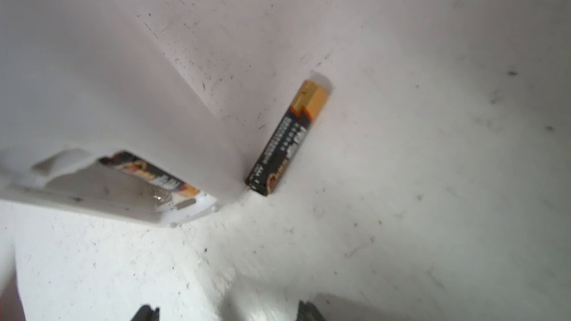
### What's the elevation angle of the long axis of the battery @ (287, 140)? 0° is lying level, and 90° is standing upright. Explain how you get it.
Ends: upper (320, 84); lower (256, 192)
Axis, lower to upper (right, down, forward): (0.53, -0.85, 0.04)
Up: (-0.30, -0.20, -0.93)
Result: 2°

